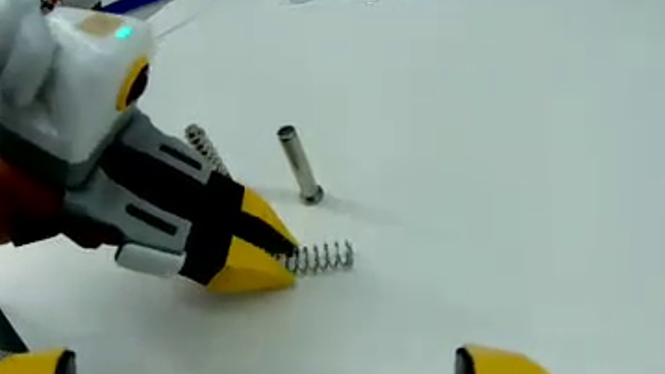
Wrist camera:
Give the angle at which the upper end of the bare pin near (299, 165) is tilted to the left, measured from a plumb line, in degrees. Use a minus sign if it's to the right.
0
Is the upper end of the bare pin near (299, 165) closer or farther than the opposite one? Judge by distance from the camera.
closer
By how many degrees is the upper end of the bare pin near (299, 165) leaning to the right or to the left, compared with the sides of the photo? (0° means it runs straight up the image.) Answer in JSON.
{"direction": "left", "degrees": 22}
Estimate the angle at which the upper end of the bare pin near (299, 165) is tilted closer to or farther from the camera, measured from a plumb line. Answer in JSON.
{"direction": "none", "degrees": 0}
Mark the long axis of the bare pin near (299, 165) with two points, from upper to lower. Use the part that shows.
(283, 126) and (315, 203)
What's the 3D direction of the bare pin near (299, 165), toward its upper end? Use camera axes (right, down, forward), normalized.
(-0.24, -0.69, -0.69)
